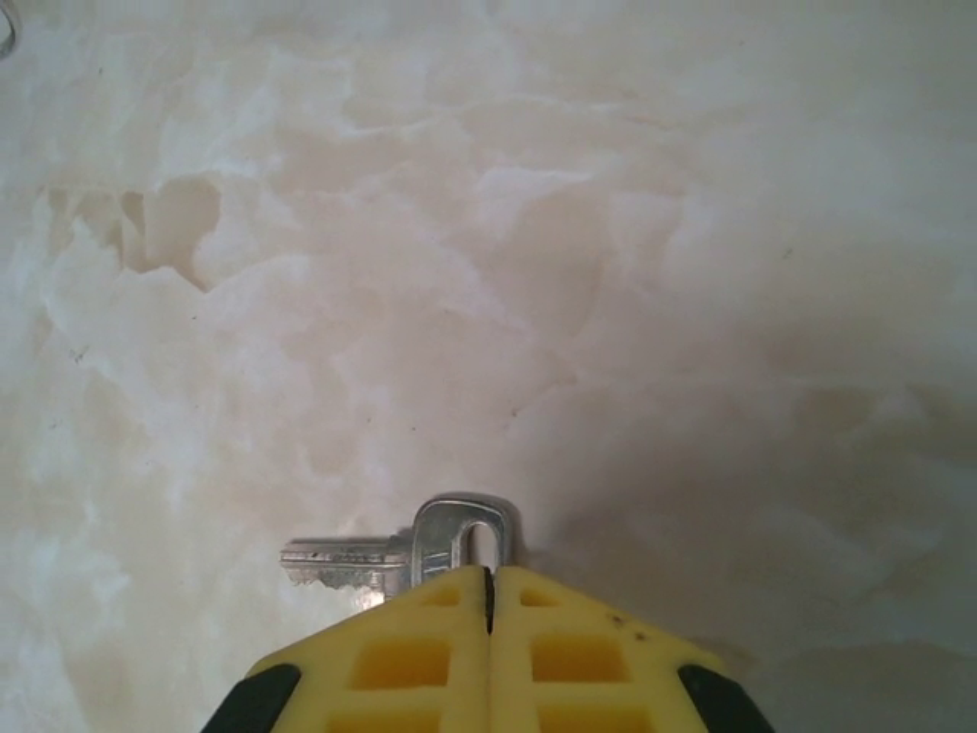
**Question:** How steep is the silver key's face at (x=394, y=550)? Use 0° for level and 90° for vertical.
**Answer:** 2°

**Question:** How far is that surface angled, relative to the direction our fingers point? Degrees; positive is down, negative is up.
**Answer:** -30

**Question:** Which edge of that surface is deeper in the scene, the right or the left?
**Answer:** left

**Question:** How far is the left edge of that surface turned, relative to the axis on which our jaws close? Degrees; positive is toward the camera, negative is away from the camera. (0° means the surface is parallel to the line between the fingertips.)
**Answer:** -26

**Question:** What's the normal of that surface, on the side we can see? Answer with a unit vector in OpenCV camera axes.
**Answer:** [-0.44, -0.08, -0.90]

